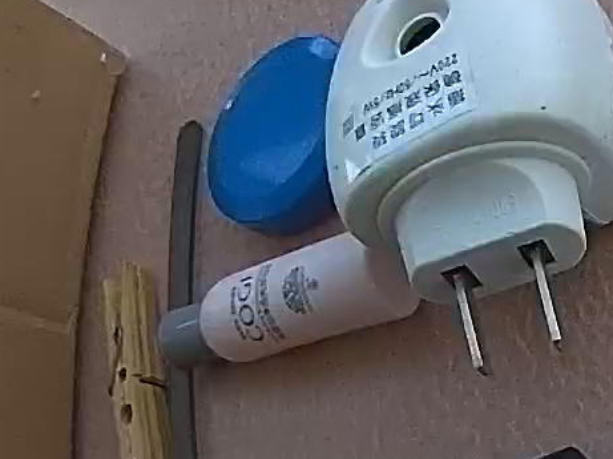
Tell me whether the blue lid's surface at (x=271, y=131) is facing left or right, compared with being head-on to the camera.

left

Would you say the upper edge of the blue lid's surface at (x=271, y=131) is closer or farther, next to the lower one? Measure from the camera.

farther

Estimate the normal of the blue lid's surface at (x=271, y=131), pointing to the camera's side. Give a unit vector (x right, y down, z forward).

[-0.64, -0.30, -0.70]

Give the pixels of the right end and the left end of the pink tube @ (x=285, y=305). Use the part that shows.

(x=410, y=263) and (x=162, y=349)

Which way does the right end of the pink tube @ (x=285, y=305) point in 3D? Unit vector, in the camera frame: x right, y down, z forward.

[0.72, -0.27, -0.64]

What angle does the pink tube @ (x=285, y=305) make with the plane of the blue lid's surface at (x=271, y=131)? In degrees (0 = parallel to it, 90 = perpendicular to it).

4°

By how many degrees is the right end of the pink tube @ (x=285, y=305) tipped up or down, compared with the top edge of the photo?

up by 19°

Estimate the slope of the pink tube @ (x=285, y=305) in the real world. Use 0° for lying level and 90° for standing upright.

3°

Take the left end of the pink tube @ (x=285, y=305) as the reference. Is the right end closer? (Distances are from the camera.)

yes

